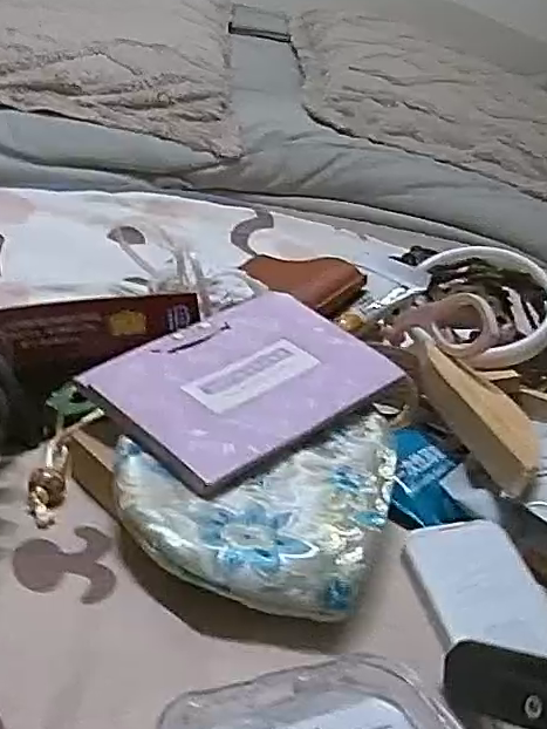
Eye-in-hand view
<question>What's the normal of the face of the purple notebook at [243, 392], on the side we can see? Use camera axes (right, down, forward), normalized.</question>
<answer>x=0.11, y=-0.81, z=-0.58</answer>
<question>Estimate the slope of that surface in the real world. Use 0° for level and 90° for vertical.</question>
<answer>16°.</answer>
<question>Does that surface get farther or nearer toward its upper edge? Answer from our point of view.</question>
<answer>Farther.</answer>
